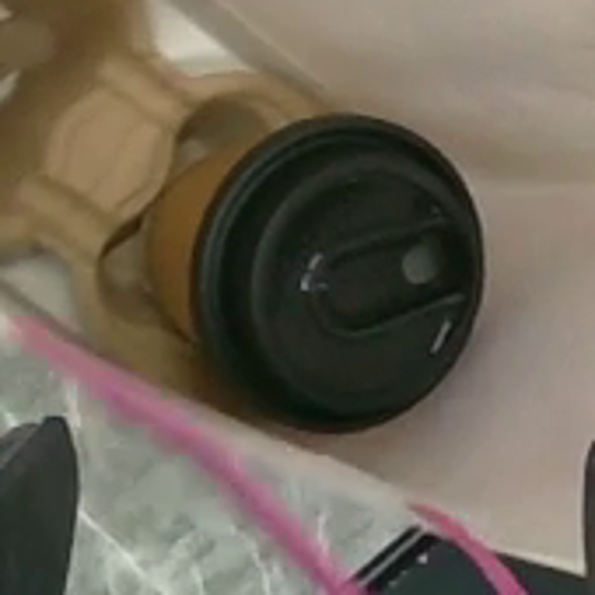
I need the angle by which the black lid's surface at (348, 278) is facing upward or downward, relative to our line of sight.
Down by 1°
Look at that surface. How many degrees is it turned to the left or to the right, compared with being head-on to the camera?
Right by 18°
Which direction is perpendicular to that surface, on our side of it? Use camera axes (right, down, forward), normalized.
(0.27, 0.03, -0.96)
